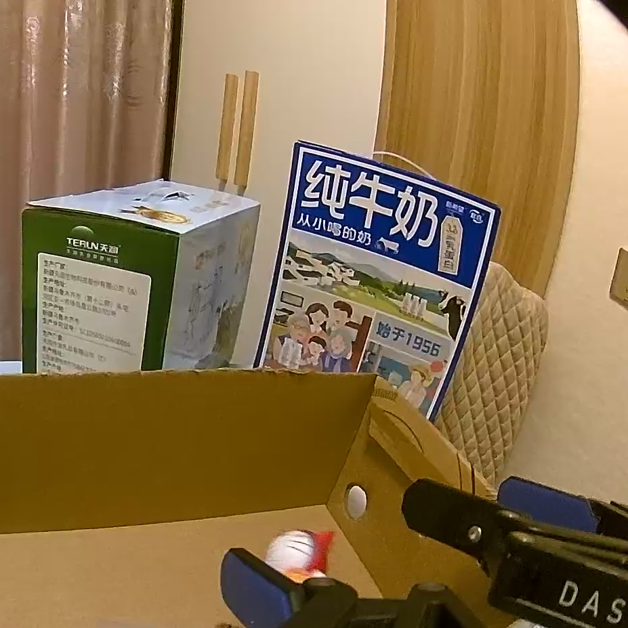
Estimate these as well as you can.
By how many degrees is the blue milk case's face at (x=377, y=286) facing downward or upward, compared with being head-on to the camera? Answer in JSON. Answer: {"direction": "down", "degrees": 12}
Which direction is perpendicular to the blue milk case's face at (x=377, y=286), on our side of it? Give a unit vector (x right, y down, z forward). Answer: (-0.13, 0.27, -0.96)
